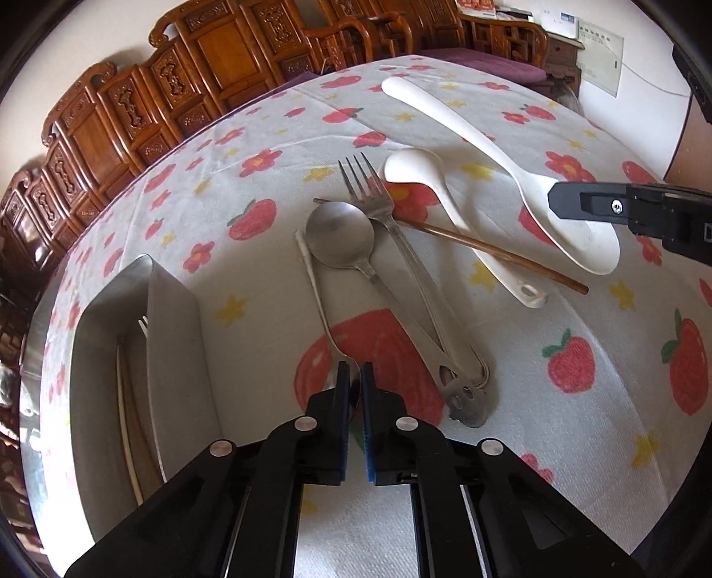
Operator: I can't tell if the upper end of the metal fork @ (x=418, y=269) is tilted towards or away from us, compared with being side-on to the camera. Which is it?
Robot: away
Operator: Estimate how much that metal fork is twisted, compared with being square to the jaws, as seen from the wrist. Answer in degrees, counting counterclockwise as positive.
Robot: 26
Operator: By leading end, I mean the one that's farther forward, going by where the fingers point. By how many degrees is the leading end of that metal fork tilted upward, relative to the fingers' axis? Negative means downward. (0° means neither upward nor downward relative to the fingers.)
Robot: 46
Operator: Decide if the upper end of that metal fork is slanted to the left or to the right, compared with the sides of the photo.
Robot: left
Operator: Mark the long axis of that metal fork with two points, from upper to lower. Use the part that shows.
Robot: (x=347, y=156) and (x=478, y=389)
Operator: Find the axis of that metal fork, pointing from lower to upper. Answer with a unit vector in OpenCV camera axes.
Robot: [-0.33, -0.81, 0.49]
